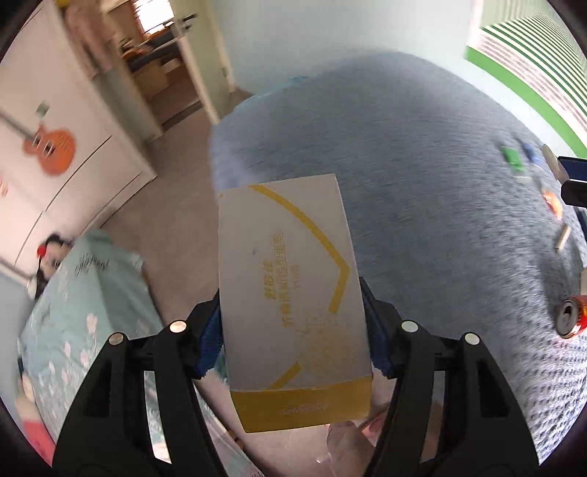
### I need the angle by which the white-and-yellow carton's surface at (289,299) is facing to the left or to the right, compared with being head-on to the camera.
to the left by 4 degrees

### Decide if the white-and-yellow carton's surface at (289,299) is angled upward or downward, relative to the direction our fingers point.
upward

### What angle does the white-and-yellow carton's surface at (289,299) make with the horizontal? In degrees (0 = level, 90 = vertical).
5 degrees

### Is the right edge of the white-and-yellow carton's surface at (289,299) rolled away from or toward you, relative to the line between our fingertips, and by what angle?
toward me by 3 degrees

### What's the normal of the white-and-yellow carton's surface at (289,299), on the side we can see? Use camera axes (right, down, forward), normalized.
(-0.04, -0.37, -0.93)

